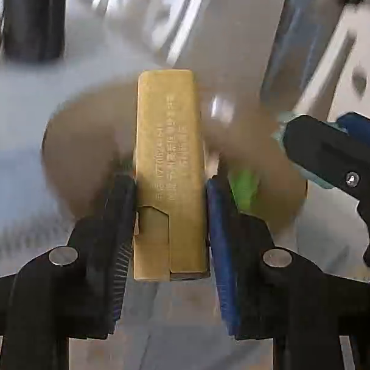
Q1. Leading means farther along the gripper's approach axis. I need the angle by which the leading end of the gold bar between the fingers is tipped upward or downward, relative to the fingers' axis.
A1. 37 degrees upward

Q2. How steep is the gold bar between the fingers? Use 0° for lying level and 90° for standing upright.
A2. 21 degrees

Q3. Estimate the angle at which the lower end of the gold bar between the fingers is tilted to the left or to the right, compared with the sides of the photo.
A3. 2 degrees to the right

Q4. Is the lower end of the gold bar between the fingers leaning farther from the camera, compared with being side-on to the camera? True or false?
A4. false

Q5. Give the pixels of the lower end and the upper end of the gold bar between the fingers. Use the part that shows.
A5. (173, 280) and (166, 70)

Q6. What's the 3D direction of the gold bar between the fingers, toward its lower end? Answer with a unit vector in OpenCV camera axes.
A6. x=0.05, y=0.92, z=-0.39

